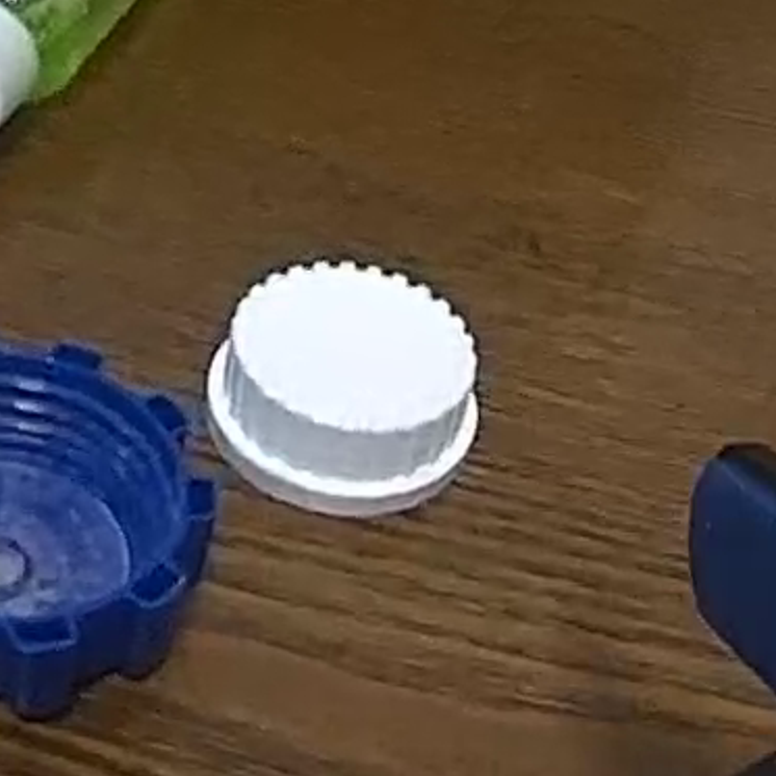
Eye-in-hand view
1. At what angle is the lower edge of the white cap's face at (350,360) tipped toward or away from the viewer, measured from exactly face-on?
Toward the viewer by 48 deg.
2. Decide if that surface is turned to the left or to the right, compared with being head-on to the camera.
To the right.
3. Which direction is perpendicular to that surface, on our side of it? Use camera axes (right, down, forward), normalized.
x=0.18, y=-0.72, z=-0.67
